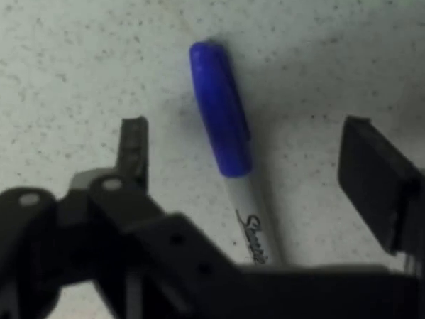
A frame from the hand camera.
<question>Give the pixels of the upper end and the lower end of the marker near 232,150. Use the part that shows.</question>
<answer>201,41 and 266,267</answer>
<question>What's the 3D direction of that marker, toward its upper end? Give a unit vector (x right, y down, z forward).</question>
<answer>x=-0.24, y=-0.79, z=-0.56</answer>
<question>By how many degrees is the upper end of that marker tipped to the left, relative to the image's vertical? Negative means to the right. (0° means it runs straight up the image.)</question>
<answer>16</answer>
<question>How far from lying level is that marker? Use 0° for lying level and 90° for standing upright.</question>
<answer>2 deg</answer>
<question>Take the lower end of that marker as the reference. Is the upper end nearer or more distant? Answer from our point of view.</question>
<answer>nearer</answer>
